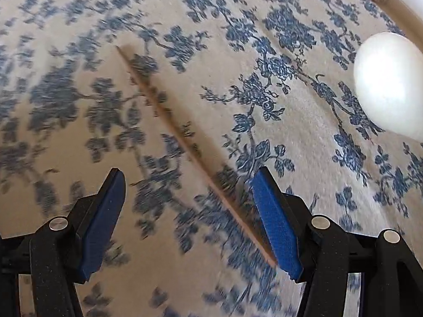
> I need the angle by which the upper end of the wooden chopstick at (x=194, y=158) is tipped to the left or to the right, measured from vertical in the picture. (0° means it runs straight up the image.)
36° left
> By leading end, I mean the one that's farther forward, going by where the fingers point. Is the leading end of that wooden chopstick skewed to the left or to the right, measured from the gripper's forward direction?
Left
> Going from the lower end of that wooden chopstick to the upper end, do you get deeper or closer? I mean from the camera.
Deeper
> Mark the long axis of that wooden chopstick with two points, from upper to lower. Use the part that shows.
(x=115, y=46) and (x=277, y=266)
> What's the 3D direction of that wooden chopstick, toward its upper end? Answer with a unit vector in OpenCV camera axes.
(-0.59, -0.77, 0.24)
